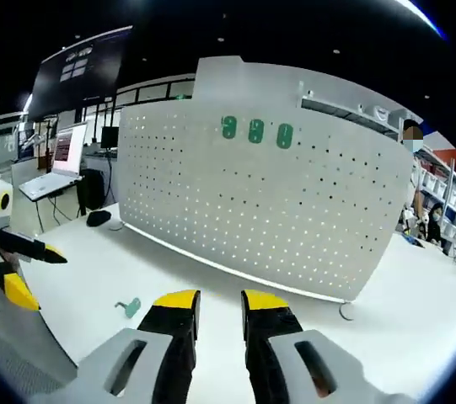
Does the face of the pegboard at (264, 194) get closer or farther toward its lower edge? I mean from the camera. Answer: farther
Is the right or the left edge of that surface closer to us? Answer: right
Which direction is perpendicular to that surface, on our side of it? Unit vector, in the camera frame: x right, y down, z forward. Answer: (-0.36, 0.26, -0.90)
